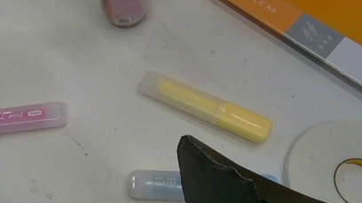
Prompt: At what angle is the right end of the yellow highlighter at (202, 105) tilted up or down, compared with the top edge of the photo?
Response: 24° down

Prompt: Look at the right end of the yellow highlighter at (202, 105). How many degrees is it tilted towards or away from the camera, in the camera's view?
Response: 7° towards

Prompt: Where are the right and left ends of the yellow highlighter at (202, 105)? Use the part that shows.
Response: (269, 134) and (141, 79)

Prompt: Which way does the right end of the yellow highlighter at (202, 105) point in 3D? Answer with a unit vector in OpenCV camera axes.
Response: (0.90, 0.41, -0.17)

